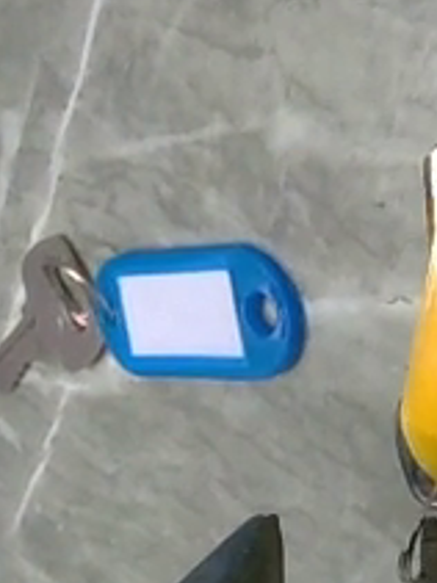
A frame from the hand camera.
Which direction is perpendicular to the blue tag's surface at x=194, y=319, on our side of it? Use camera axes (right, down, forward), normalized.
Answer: x=-0.72, y=0.25, z=-0.65
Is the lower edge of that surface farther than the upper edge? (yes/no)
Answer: yes
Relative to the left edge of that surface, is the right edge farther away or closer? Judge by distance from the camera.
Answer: closer
